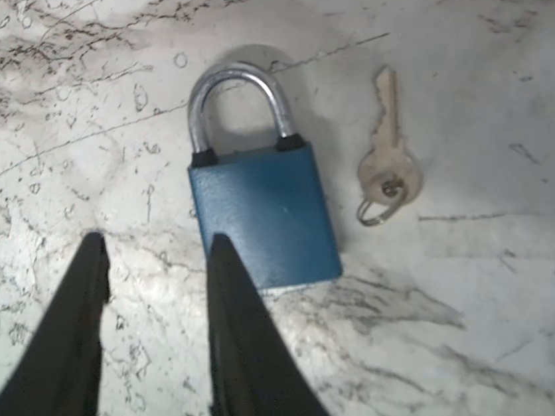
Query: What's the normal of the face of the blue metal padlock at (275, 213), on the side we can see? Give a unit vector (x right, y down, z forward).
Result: (-0.07, 0.24, -0.97)
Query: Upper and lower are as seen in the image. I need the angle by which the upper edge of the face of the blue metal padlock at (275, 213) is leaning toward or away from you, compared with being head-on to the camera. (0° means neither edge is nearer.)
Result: Toward by 15 degrees
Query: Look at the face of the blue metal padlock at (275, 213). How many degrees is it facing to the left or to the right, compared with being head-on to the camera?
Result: Left by 5 degrees
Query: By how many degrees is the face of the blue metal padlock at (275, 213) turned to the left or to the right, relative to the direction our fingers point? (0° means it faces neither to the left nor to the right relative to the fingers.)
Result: Left by 23 degrees
